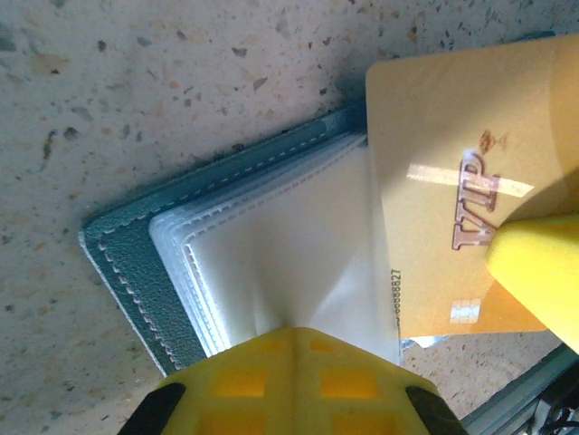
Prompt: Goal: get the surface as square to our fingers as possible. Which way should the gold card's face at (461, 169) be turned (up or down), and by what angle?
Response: Turn it 1 degree up

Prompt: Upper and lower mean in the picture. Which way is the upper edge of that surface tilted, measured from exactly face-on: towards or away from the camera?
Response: Towards the camera

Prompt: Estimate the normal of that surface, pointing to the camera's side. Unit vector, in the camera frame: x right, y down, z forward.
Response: [-0.07, 0.47, -0.88]

